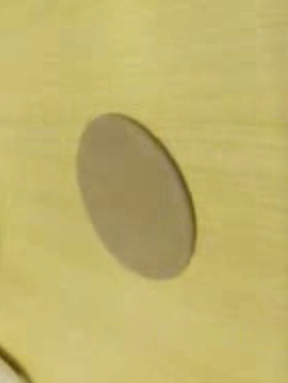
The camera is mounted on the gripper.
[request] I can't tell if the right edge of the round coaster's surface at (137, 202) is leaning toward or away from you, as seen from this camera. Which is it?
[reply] Toward
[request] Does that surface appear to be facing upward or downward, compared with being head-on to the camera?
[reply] Down
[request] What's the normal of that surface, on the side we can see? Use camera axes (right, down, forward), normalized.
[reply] [-0.76, 0.31, -0.57]
